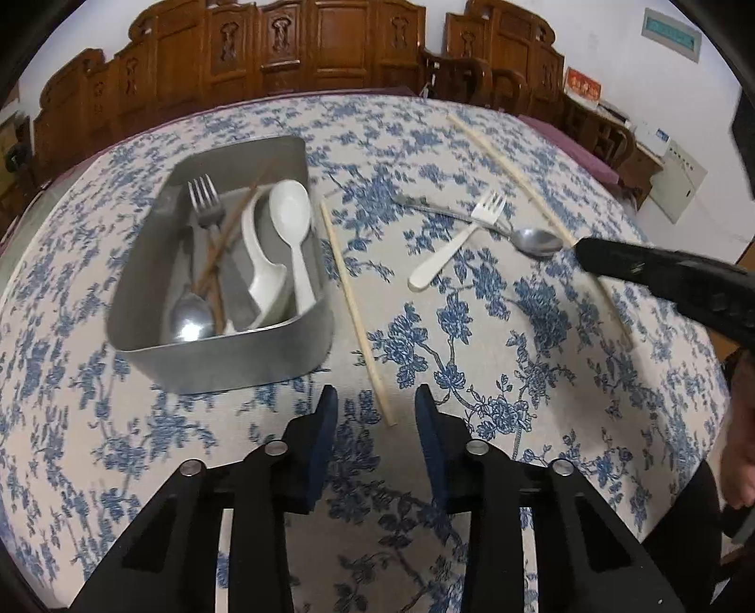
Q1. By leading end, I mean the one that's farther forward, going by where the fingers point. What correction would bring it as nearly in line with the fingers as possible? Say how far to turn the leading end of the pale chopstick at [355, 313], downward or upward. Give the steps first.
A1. Ends: upper [321, 200]; lower [390, 426]
Axis, lower to upper (right, down, forward): x=-0.29, y=-0.79, z=0.54
Fingers: x=-0.01, y=-0.22, z=0.98
Result: turn it down by 43 deg

